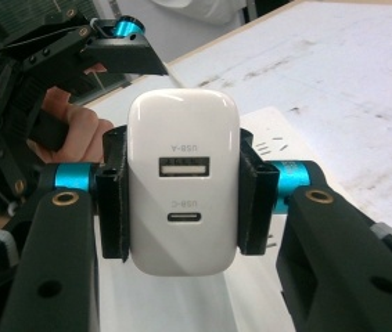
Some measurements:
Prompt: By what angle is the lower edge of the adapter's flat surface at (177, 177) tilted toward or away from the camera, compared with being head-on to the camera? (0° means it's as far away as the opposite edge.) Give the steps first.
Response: Normal (right, down, forward): [0.11, 0.12, -0.99]
Result: 9 degrees away from the camera

